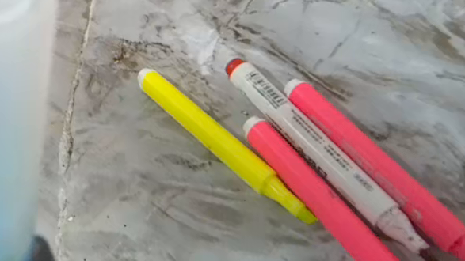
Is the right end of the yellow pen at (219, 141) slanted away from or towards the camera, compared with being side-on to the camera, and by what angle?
Towards the camera by 21°.
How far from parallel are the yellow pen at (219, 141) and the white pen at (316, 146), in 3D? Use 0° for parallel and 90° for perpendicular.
10°.
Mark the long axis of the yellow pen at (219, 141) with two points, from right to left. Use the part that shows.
(314, 223) and (140, 72)
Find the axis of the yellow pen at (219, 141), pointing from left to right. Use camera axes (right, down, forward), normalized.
(0.73, 0.59, -0.34)
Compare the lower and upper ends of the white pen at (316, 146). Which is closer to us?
The lower end.
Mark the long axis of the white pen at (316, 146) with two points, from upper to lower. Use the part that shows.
(231, 61) and (421, 252)
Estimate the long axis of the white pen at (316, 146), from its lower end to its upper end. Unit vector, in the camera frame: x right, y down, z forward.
(-0.60, -0.70, 0.39)
